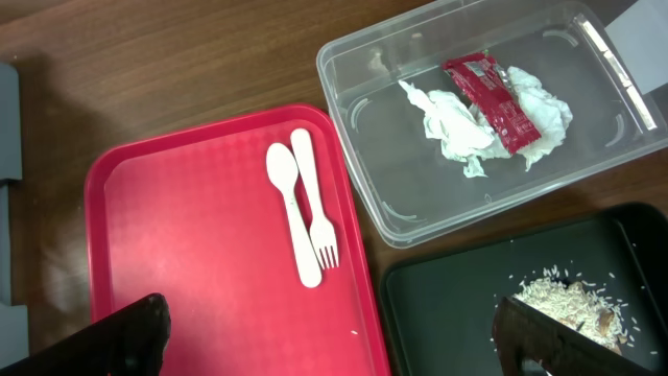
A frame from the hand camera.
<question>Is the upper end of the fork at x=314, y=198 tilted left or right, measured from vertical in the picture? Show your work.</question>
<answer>Ends: upper x=298, y=128; lower x=331, y=268
Result: left</answer>
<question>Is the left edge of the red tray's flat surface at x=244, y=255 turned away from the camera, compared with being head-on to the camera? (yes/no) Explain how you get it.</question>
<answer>Normal (right, down, forward): (-0.09, -0.19, -0.98)
Result: yes</answer>
